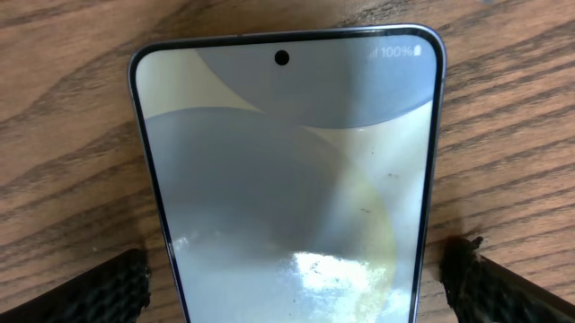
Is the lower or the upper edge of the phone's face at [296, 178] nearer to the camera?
Upper.
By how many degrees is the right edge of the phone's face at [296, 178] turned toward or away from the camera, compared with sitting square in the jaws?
1 degree toward.
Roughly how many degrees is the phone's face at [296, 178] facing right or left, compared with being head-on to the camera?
0 degrees.
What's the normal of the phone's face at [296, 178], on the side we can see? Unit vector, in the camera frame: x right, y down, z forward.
x=-0.03, y=0.34, z=-0.94
